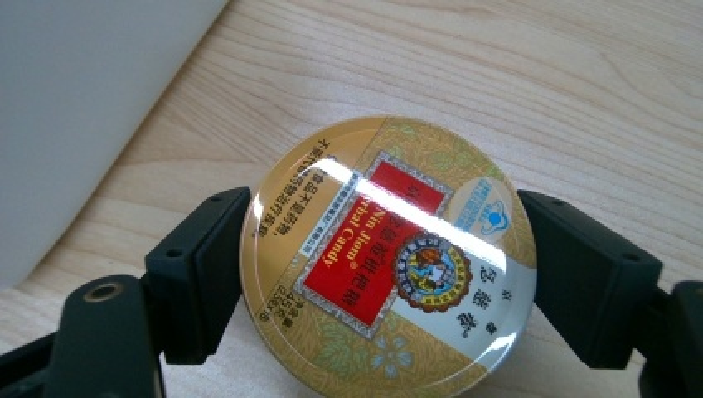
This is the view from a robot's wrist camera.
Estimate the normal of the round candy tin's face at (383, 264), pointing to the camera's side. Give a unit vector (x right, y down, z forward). x=0.01, y=-0.25, z=-0.97
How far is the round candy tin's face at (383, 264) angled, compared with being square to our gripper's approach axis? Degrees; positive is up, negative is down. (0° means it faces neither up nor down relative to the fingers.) 33
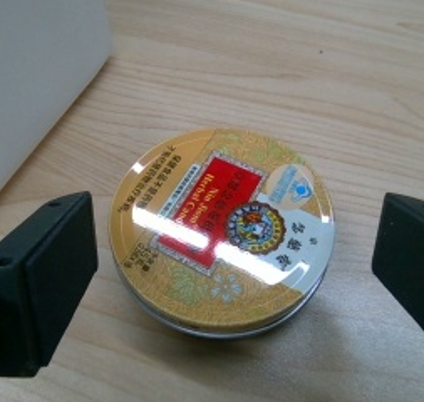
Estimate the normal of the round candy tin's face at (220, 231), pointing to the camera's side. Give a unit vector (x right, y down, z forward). x=-0.01, y=-0.51, z=-0.86
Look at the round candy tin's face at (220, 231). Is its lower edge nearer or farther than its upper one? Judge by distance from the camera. Nearer.
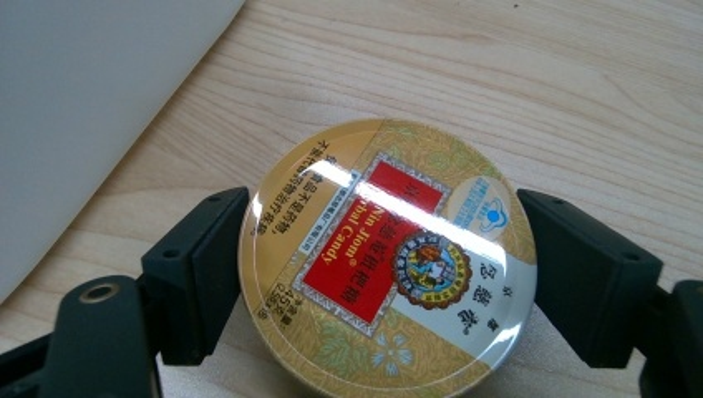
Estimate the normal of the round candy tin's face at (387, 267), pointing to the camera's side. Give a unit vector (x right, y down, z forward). x=0.03, y=-0.39, z=-0.92
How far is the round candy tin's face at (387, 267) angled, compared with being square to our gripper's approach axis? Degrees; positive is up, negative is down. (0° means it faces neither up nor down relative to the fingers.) 41
